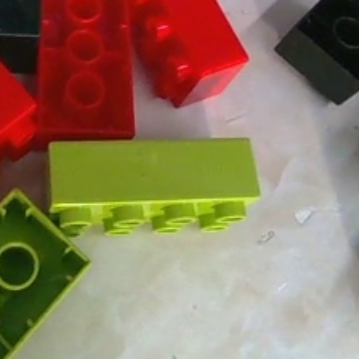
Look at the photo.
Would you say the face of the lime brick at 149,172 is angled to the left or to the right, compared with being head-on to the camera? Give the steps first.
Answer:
Normal (right, down, forward): x=0.27, y=-0.25, z=-0.93
Result: right
